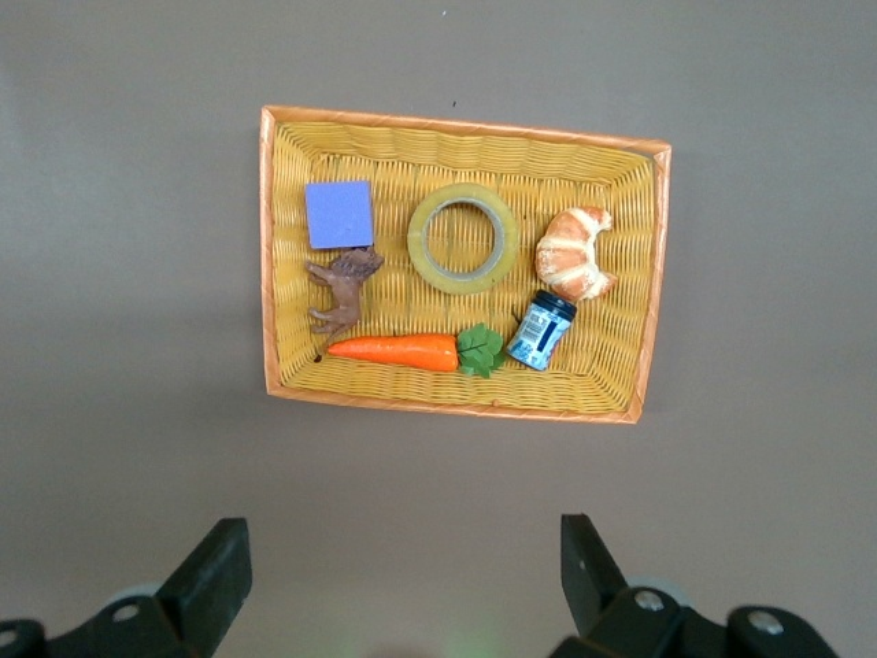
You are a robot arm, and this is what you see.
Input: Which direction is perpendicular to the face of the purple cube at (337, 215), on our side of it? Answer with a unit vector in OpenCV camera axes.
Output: (0.04, 0.36, -0.93)
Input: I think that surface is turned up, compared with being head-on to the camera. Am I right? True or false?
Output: false
